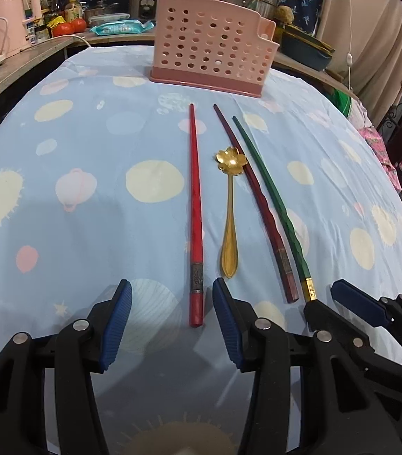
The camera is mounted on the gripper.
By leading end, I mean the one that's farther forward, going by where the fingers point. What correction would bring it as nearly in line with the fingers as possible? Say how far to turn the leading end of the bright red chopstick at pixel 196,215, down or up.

turn it 44 deg down

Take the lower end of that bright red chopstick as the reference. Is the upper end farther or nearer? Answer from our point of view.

farther

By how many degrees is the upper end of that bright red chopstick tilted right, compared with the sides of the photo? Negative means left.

-1

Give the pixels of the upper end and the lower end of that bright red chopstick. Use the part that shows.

191,103 and 196,327

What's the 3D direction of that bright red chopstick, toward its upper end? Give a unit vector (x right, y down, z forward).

(-0.03, -0.86, 0.50)

